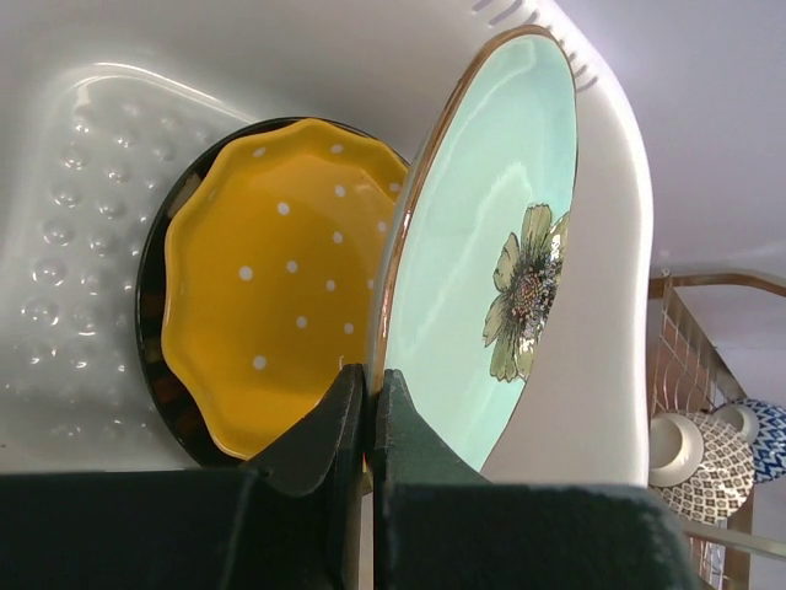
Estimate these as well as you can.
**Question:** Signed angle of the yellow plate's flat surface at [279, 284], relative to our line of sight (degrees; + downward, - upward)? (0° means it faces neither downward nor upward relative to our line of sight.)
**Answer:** -4

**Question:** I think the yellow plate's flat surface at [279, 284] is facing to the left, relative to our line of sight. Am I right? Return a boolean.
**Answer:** False

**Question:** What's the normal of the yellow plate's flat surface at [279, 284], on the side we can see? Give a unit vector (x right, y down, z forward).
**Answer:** x=0.68, y=-0.05, z=-0.74

